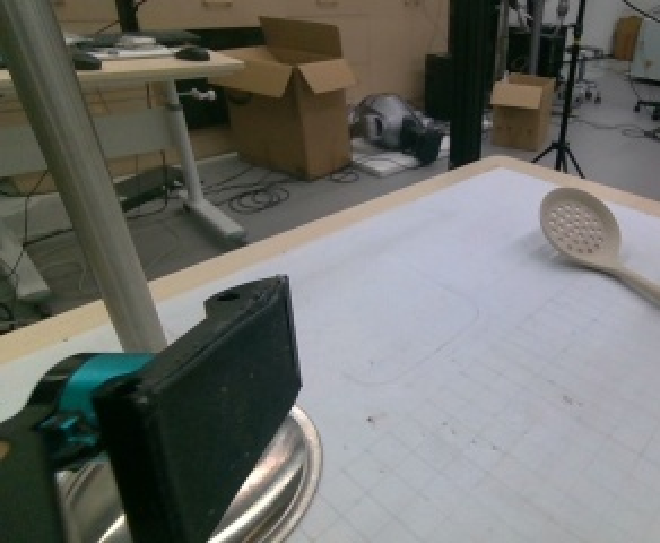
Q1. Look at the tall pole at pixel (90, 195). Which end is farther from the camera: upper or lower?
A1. The lower end.

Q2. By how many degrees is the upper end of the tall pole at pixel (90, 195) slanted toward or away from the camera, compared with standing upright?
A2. 0 deg.

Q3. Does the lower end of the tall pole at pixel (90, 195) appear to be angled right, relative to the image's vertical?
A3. Yes.

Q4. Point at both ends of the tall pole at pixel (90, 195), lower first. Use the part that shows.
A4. (147, 354) and (16, 1)

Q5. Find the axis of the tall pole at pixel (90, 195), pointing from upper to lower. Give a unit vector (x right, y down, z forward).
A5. (0.08, 0.86, 0.51)

